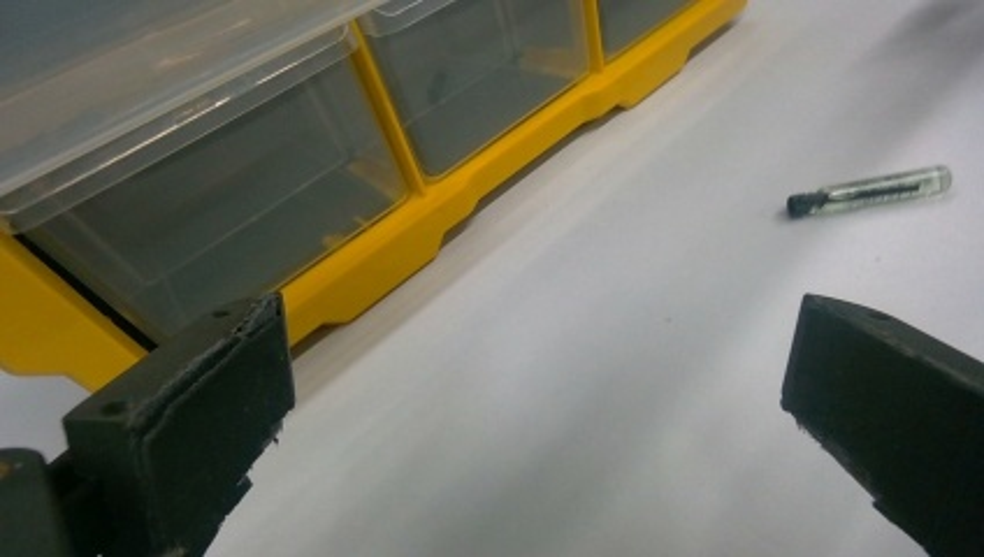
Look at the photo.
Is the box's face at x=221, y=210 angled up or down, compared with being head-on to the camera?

down

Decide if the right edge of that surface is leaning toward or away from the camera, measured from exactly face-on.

away

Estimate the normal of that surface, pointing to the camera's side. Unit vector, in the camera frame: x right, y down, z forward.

(0.66, 0.44, -0.61)

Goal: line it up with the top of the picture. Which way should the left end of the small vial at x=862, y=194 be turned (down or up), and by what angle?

turn it 10 deg up

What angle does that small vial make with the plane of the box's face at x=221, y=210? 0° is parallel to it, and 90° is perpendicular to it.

42 deg

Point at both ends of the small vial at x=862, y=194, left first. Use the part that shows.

x=787, y=207 and x=951, y=177

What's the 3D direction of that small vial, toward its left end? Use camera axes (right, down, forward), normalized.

(-0.97, 0.17, 0.17)

